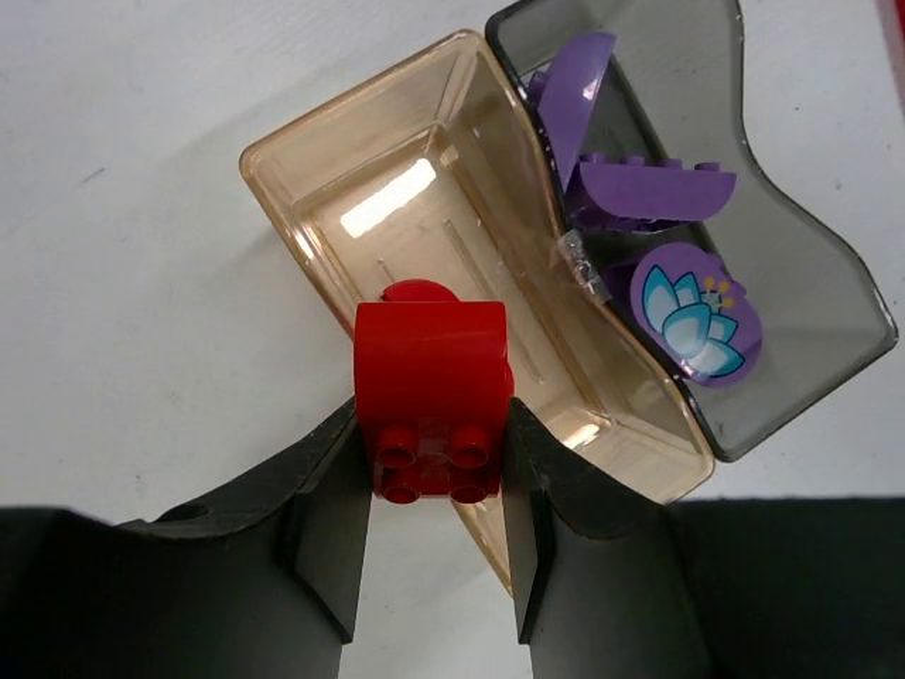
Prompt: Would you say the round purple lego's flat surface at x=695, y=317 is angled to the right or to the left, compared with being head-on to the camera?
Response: Right.

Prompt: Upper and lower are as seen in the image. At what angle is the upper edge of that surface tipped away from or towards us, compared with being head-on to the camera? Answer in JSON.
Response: {"direction": "none", "degrees": 0}

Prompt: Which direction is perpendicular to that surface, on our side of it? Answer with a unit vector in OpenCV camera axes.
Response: [0.17, 0.04, -0.98]

